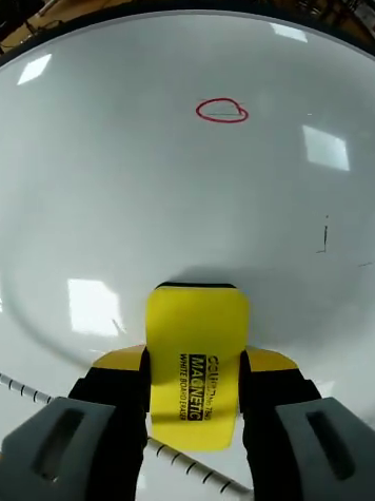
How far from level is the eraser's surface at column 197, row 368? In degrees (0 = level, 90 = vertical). 7 degrees.
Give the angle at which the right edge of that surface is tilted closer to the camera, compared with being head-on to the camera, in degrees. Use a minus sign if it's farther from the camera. 0
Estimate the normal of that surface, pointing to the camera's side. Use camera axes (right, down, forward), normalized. (-0.04, -0.14, -0.99)
